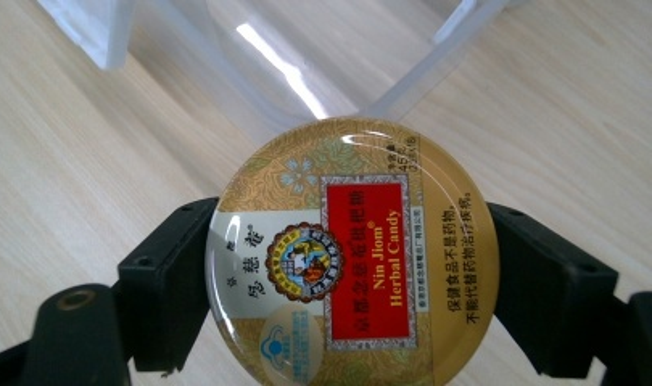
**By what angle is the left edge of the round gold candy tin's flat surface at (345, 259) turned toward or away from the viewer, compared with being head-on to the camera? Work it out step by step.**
Normal (right, down, forward): [0.07, -0.11, -0.99]
Result: 7° toward the viewer

